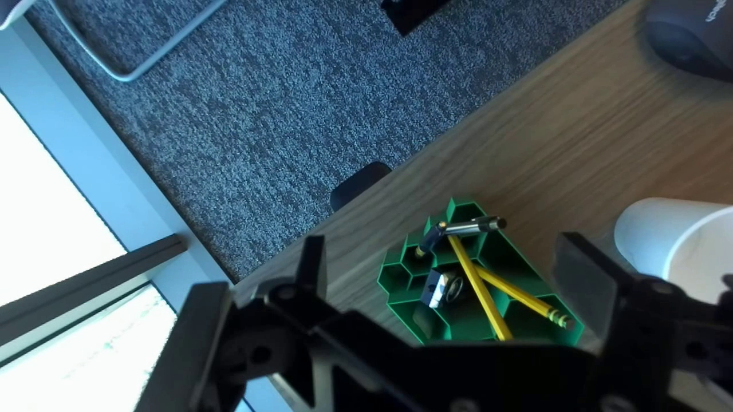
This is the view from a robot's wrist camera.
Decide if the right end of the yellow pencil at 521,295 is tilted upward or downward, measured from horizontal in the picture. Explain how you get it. Ends: right 573,326; left 473,267
Result: Downward
